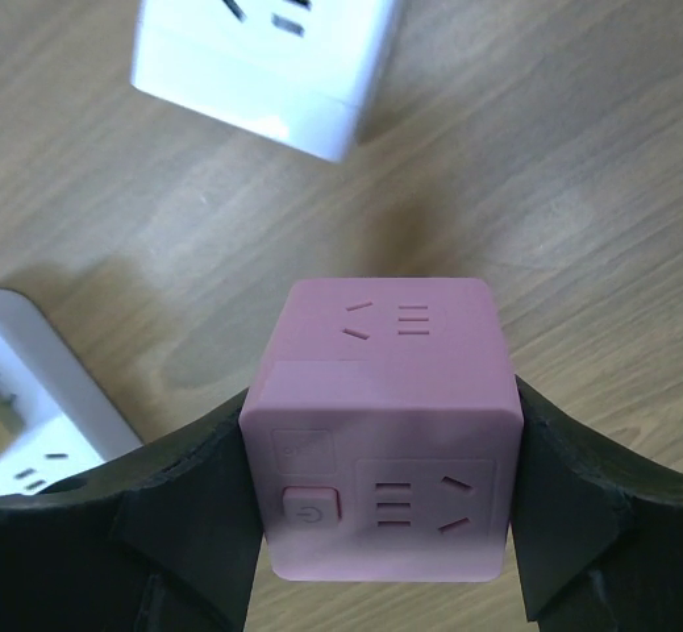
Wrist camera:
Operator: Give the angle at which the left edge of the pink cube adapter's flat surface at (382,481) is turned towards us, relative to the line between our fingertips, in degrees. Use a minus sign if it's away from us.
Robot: -1
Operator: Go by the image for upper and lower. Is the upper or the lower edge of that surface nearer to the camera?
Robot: The upper edge.
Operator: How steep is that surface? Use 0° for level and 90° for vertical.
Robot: 4°.
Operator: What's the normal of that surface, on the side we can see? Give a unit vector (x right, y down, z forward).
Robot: (-0.13, 0.42, -0.90)
